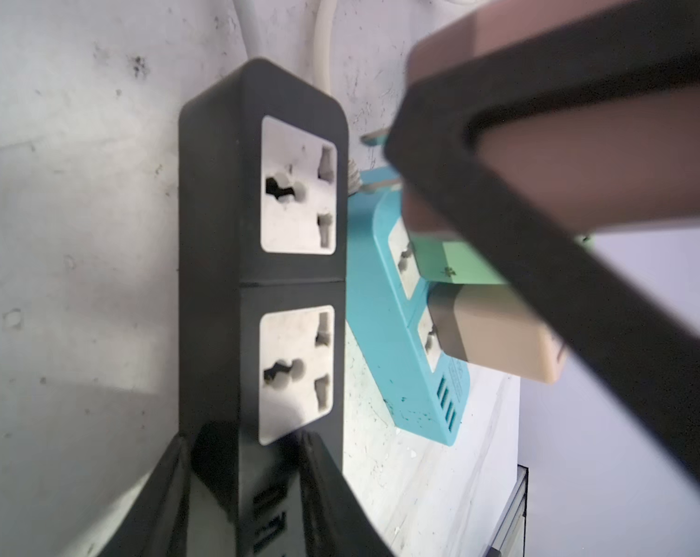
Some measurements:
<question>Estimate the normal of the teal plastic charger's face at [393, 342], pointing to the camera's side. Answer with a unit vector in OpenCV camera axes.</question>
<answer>x=-0.37, y=0.67, z=-0.65</answer>
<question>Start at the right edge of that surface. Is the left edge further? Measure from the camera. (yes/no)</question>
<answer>yes</answer>
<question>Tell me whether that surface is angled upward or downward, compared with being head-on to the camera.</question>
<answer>downward</answer>
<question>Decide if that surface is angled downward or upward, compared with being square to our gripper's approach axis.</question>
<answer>downward</answer>
